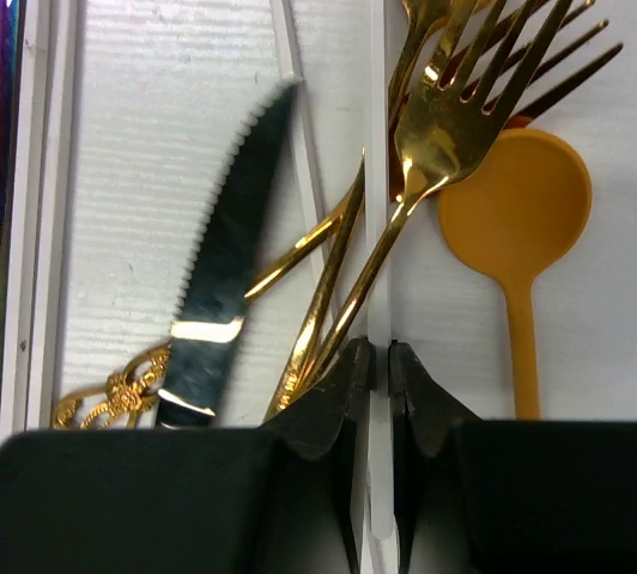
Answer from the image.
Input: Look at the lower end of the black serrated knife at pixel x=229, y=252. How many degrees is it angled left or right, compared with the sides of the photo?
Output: left by 16 degrees
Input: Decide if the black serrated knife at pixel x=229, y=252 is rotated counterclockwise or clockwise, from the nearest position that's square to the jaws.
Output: clockwise
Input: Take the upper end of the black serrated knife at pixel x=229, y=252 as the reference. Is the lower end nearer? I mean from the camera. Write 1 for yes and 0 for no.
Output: 0
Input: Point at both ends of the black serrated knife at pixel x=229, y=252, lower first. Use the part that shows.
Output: x=179, y=429 and x=279, y=78
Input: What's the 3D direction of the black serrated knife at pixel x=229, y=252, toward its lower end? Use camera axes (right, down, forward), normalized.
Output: [-0.31, 0.90, 0.31]
